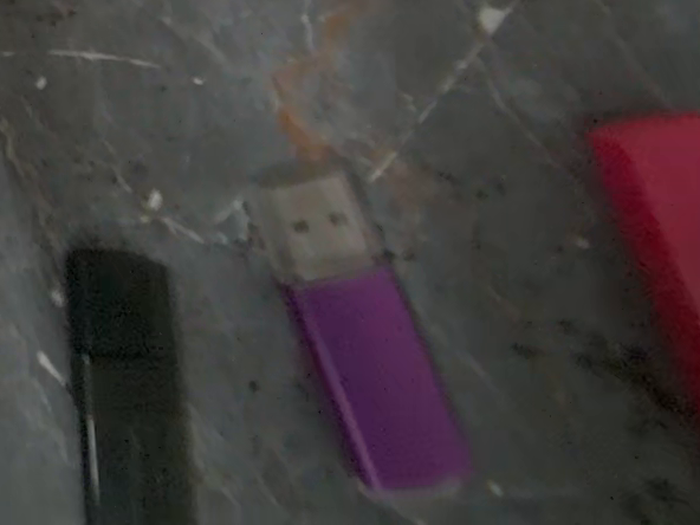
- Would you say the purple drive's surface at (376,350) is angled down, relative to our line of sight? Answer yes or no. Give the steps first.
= Normal (right, down, forward): (0.44, 0.21, -0.87)
Result: yes
